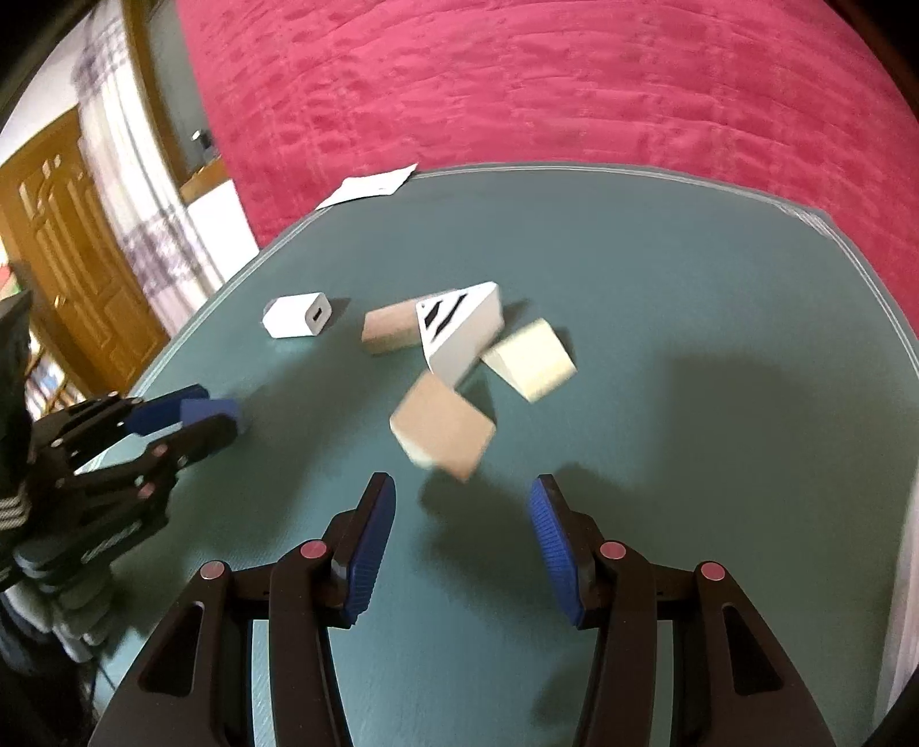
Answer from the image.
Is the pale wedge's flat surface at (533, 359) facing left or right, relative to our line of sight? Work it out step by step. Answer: Normal (right, down, forward): [0.17, -0.09, -0.98]
Result: Right.
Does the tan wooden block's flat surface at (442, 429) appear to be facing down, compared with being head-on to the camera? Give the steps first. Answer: Normal (right, down, forward): [0.46, -0.31, -0.84]
Result: No.
